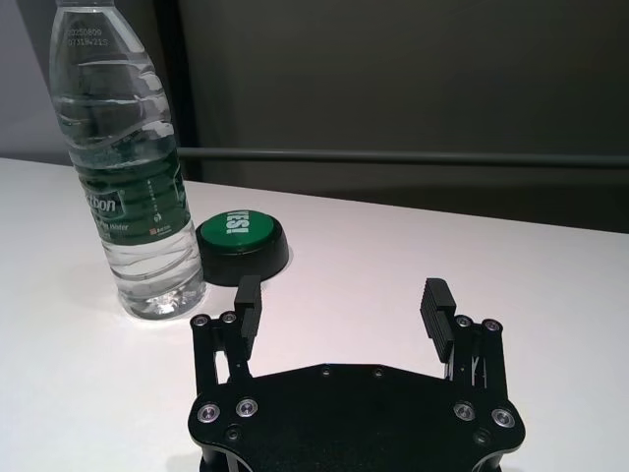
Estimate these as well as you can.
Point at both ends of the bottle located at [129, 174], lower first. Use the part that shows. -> [174, 316] and [74, 0]
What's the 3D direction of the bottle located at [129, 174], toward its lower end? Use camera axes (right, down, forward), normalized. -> [0.06, 0.87, 0.50]
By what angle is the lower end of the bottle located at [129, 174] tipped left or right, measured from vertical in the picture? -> right by 18 degrees
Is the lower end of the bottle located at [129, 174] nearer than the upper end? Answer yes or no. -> no
